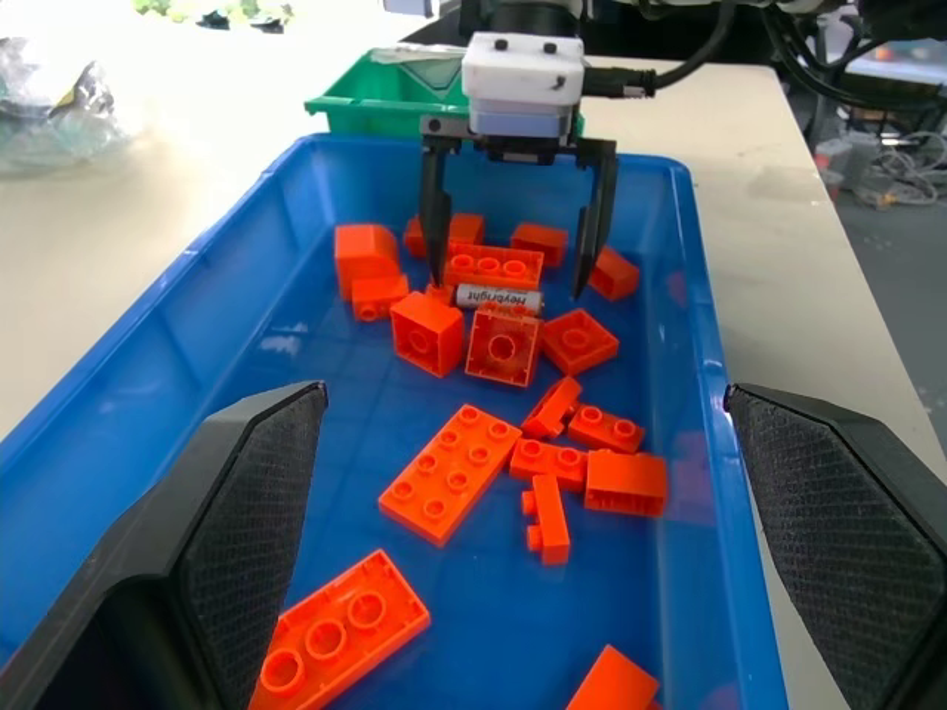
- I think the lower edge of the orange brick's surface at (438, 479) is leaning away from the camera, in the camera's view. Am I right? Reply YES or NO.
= NO
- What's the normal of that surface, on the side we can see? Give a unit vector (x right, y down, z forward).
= (-0.02, -0.72, -0.70)
